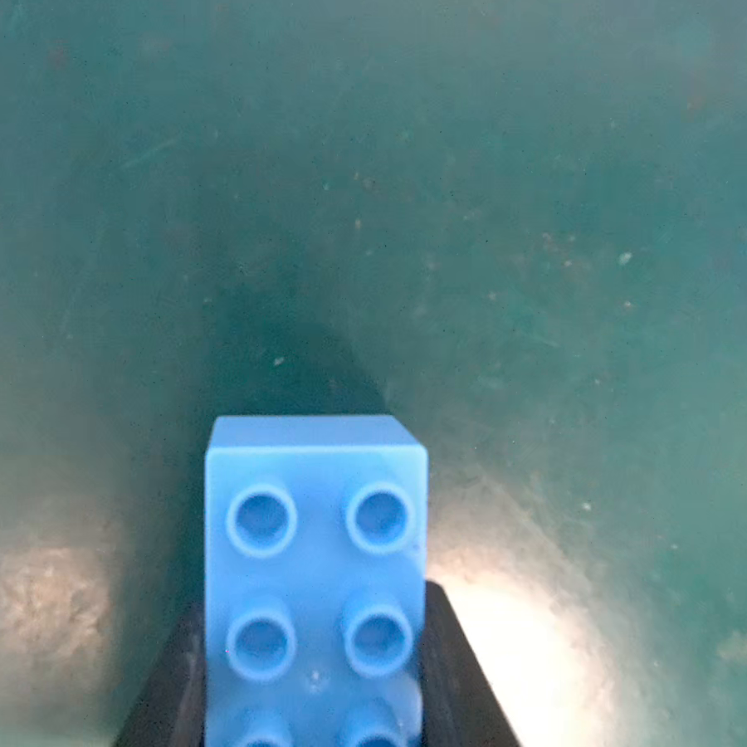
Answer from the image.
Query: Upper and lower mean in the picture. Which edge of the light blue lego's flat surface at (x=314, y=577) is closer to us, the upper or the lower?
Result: The upper edge
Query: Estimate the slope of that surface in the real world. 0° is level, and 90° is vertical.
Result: 5°
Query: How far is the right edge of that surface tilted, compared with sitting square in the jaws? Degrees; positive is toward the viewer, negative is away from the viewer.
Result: -3
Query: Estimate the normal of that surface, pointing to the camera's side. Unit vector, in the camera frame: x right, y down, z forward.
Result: x=0.19, y=0.10, z=-0.98
